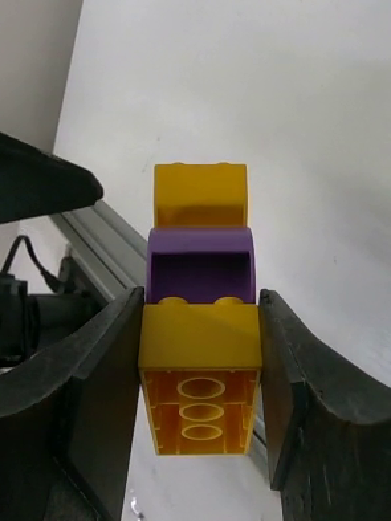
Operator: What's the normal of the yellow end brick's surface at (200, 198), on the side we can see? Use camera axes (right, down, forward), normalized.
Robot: (0.03, -0.04, -1.00)
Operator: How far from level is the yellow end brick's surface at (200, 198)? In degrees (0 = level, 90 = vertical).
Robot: 57 deg
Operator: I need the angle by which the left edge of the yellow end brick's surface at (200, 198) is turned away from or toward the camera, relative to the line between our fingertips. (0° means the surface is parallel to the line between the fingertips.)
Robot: toward by 5 deg
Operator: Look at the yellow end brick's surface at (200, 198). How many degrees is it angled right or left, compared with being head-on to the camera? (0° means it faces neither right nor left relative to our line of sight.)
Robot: right by 2 deg
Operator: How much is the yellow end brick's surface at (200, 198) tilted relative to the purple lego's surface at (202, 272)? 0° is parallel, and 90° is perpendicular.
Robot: 7 deg
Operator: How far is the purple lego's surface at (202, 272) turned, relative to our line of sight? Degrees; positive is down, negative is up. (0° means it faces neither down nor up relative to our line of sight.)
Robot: -8
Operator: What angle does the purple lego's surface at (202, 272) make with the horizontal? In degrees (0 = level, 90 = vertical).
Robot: 56 deg
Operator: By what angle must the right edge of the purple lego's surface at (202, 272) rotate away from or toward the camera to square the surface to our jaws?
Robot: turn it toward the camera by 4 deg
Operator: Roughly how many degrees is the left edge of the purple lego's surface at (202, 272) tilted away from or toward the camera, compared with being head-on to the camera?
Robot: toward by 1 deg
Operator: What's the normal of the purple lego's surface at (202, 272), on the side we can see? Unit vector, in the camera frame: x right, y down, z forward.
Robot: (0.01, -0.16, -0.99)
